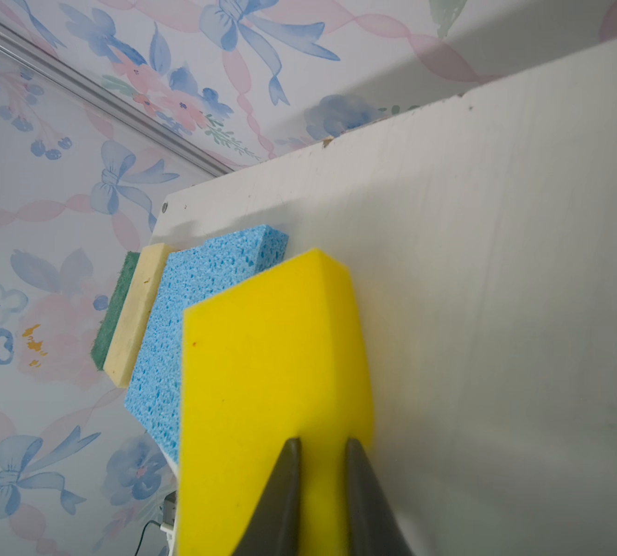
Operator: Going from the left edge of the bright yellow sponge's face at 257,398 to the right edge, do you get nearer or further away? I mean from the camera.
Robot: nearer
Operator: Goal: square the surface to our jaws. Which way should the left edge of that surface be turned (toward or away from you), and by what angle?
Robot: turn it 34° toward me
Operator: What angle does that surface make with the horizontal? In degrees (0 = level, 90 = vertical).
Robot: 11°
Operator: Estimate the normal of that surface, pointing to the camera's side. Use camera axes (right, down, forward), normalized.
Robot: (-0.59, -0.29, -0.76)
